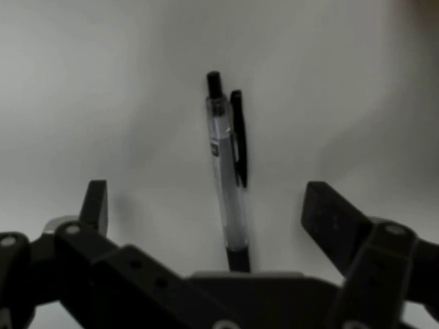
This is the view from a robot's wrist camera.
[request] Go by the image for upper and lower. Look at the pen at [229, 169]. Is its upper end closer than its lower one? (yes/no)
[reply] yes
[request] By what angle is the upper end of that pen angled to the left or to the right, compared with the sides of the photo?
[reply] left by 5°
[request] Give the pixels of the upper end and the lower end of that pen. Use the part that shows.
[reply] [220, 70] and [238, 271]
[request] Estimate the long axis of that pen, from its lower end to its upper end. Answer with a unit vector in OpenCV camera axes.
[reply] [-0.08, -0.86, -0.50]
